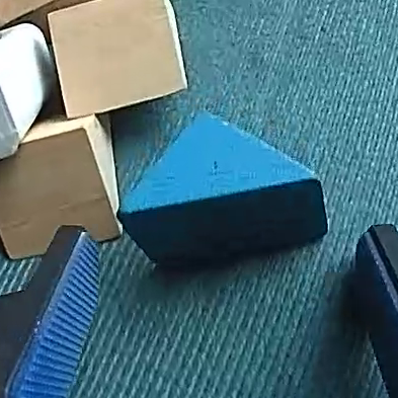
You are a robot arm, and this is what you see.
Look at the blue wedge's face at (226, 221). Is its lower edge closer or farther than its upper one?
farther
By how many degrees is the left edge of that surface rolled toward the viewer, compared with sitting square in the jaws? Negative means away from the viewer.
7
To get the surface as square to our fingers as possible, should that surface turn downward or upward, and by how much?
turn it 35 deg upward
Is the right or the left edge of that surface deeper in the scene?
the right edge
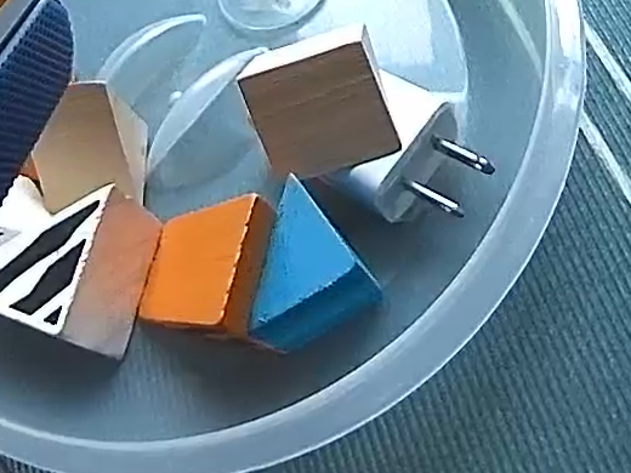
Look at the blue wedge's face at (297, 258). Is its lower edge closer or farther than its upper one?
closer
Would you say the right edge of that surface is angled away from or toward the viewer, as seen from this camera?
toward the viewer
